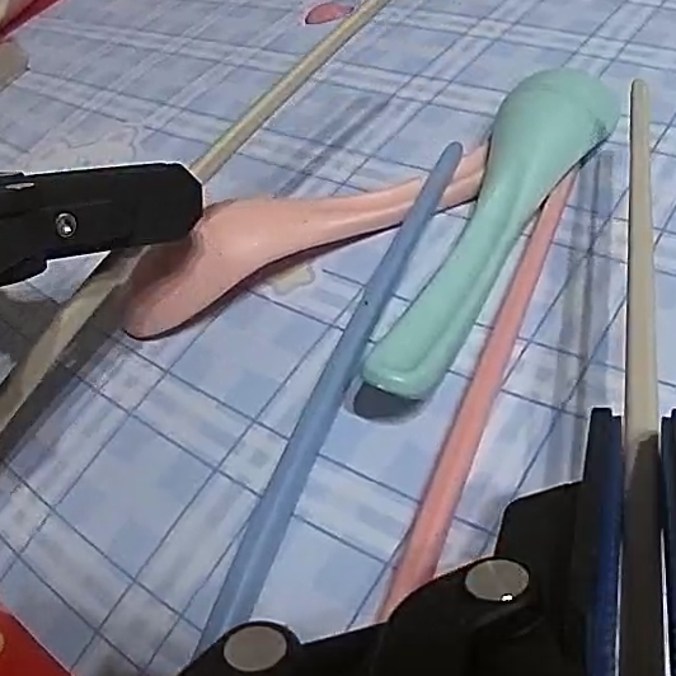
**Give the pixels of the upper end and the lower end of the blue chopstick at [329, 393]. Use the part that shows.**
[459, 143] and [217, 648]

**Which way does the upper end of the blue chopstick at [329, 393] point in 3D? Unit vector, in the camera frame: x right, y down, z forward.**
[0.41, -0.77, 0.49]

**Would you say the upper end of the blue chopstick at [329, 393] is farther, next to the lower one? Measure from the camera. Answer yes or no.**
yes

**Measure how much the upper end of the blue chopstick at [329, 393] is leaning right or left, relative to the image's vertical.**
right by 26°

